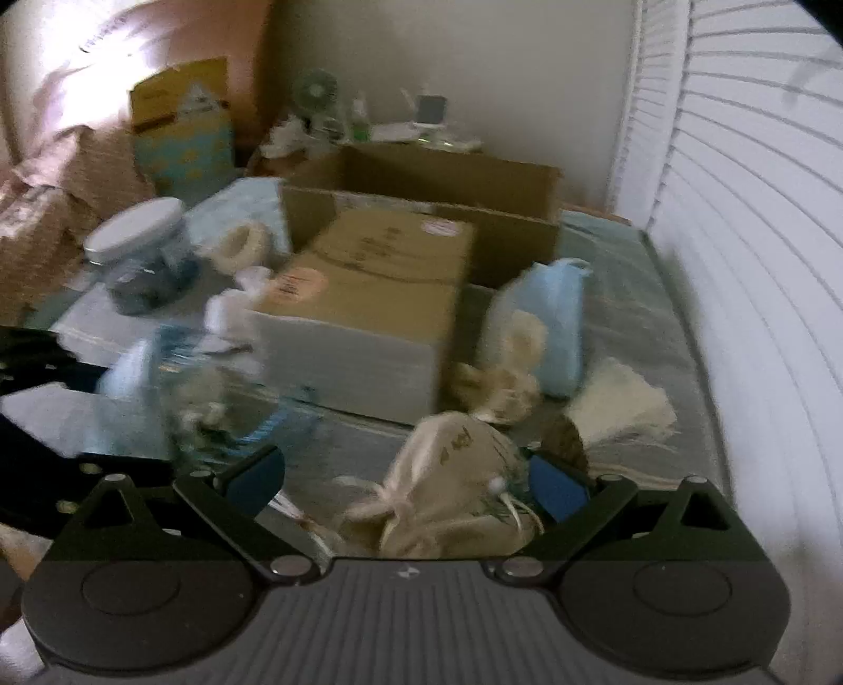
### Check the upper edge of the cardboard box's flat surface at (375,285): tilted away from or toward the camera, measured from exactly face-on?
Away from the camera

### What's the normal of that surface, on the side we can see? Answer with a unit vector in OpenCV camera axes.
[0.05, -0.73, -0.68]

